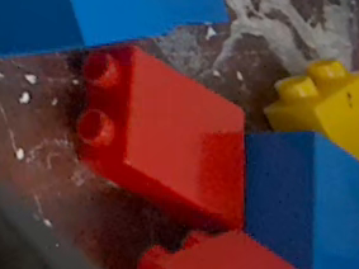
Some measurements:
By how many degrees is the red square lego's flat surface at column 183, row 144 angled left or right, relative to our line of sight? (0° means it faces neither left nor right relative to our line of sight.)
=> 50 degrees right
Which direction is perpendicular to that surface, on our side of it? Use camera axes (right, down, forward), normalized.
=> x=0.76, y=-0.09, z=-0.64
